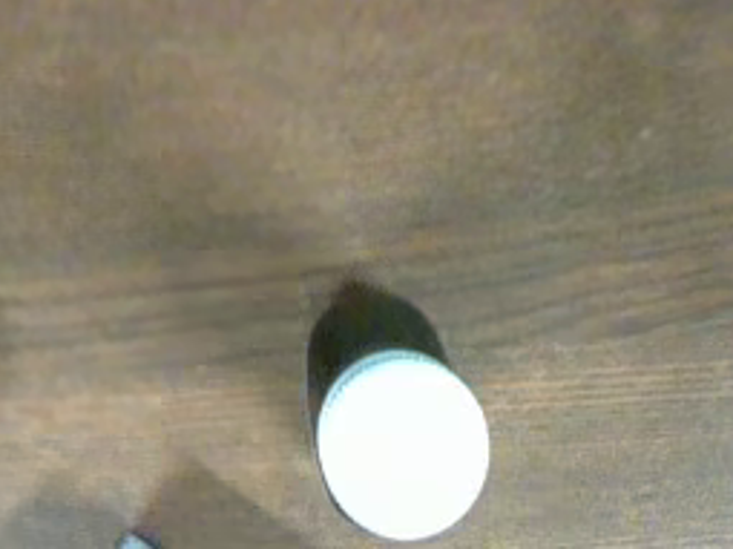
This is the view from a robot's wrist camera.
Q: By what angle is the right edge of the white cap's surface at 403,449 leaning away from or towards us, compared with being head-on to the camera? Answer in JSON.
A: {"direction": "away", "degrees": 6}
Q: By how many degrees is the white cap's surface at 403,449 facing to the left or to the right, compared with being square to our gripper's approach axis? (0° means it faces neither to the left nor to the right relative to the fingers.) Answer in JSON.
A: {"direction": "right", "degrees": 3}
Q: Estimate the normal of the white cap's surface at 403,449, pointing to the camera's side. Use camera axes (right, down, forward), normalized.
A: [0.06, -0.02, -1.00]
